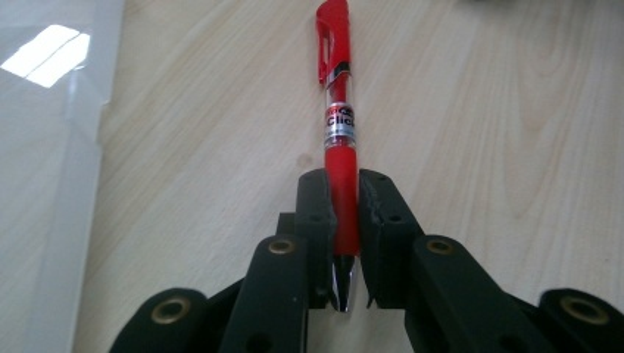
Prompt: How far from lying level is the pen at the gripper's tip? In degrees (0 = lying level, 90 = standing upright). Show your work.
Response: Ends: upper (328, 0); lower (353, 310)
Axis, lower to upper (right, down, forward): (-0.04, -0.92, 0.39)
Up: (0.08, -0.43, -0.90)
Result: 2°.

